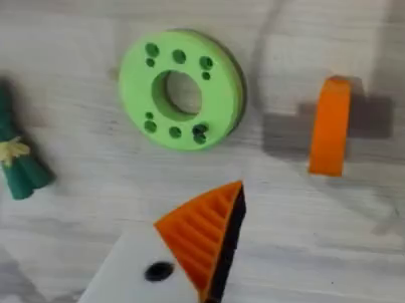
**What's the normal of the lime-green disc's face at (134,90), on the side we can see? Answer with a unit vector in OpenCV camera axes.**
x=-0.36, y=0.35, z=-0.86

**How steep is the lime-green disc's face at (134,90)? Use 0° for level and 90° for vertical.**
0 deg

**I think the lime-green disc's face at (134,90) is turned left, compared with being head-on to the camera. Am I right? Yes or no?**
yes

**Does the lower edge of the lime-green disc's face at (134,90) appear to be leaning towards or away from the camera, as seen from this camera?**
away

